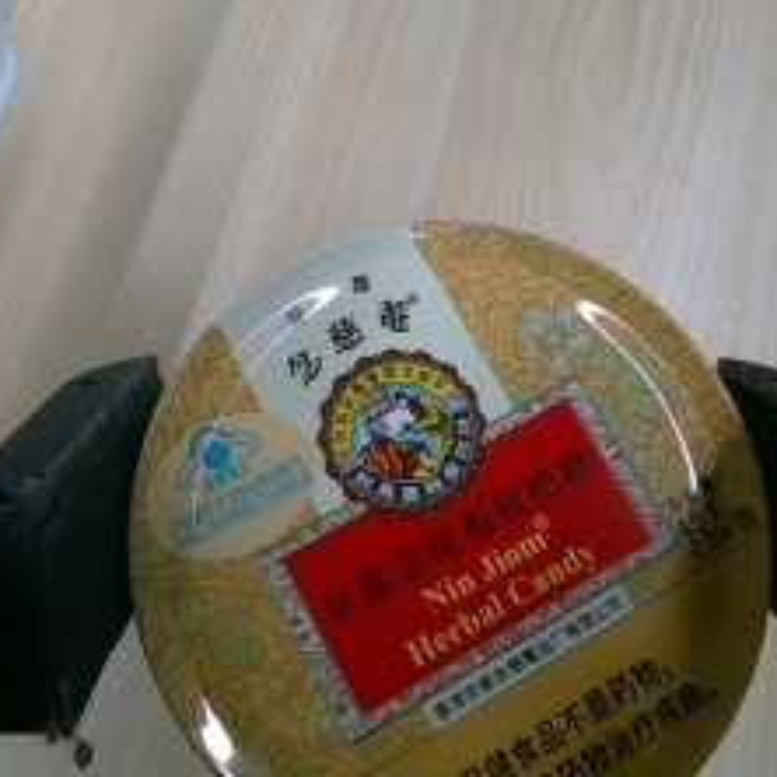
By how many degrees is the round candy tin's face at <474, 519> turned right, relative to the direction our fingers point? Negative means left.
1

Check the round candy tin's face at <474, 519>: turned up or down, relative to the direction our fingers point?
up

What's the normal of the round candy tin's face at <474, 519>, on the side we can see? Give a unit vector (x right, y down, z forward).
x=0.05, y=-0.11, z=-0.99

